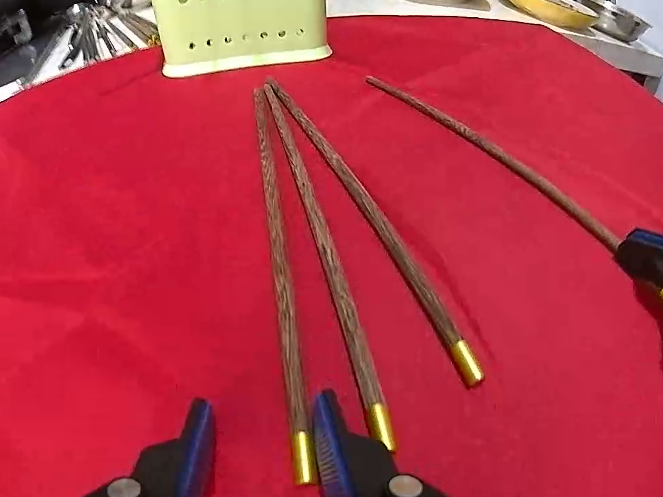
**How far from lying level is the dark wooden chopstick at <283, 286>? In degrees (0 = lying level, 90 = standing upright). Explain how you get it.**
Ends: upper <257, 88>; lower <305, 484>
Axis, lower to upper (right, down, forward): [-0.17, -0.71, 0.68]
Up: [0.04, -0.69, -0.72]
Result: 0°

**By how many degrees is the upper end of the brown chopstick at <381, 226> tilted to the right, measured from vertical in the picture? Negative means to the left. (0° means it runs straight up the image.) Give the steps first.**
Ends: upper <269, 79>; lower <478, 384>
Result: -34

